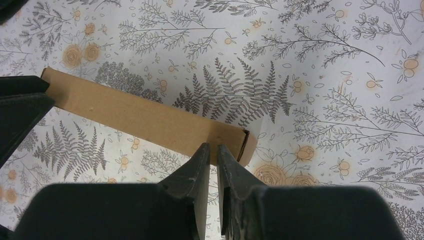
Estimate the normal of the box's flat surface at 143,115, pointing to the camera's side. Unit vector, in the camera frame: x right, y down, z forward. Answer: (-0.25, -0.05, -0.97)
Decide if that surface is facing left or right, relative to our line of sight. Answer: left
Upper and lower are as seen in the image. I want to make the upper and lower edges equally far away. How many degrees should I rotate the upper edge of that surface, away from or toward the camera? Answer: turn it toward the camera by 5 degrees
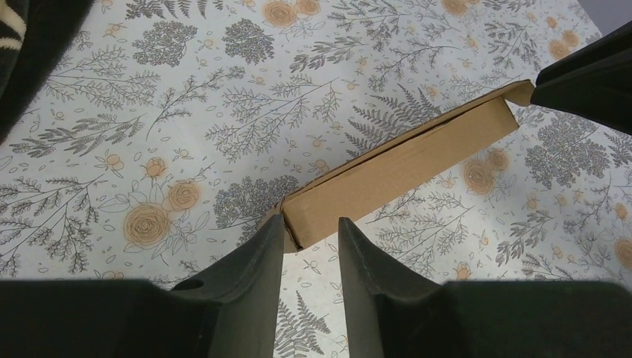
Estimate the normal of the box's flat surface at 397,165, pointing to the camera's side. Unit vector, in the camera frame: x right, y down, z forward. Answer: (0.33, -0.07, -0.94)
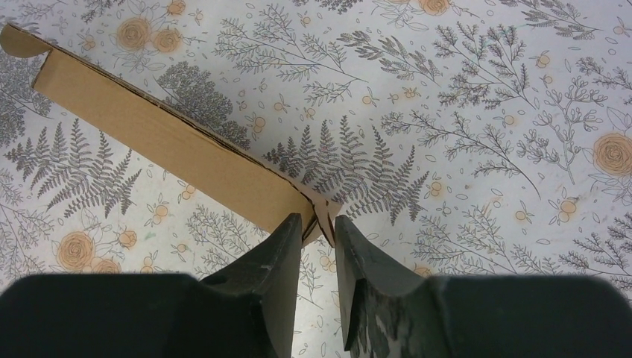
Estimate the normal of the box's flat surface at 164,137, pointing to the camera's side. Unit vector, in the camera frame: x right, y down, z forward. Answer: (-0.23, 0.08, -0.97)
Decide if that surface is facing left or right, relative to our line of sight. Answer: left
